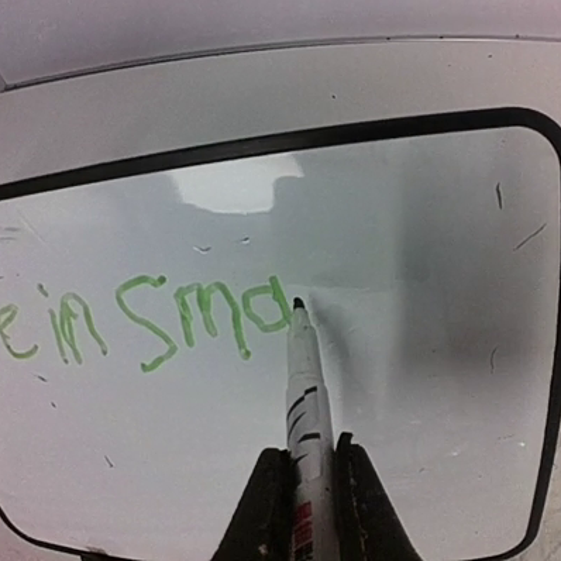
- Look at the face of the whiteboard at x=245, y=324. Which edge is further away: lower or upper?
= The lower edge.
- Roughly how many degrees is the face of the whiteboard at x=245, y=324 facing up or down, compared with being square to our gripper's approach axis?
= 10 deg up.
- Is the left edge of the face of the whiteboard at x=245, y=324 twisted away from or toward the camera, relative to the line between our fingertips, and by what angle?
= 5 deg away from the camera.
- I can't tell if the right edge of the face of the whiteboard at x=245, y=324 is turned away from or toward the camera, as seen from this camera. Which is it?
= Toward the camera.
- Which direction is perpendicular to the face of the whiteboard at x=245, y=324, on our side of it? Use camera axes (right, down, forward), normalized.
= [-0.14, 0.39, -0.91]
